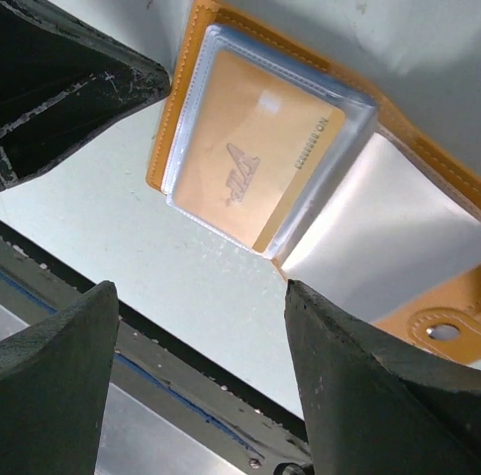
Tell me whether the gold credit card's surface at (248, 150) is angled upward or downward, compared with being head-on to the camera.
Down

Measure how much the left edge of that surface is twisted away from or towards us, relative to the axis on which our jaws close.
27 degrees away

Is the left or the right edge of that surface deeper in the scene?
Left

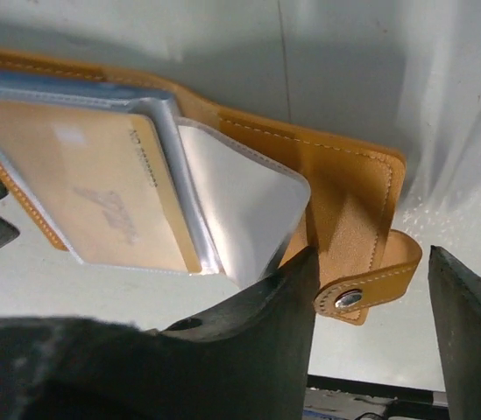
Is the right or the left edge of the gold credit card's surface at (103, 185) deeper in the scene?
Left

